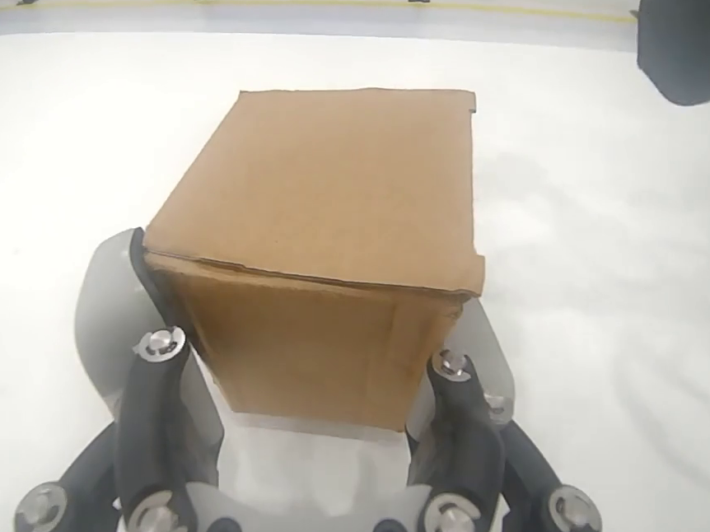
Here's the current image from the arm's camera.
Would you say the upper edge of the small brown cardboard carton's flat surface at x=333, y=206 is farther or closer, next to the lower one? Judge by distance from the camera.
Farther.
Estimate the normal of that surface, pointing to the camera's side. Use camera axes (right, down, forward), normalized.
(-0.03, -0.67, -0.74)
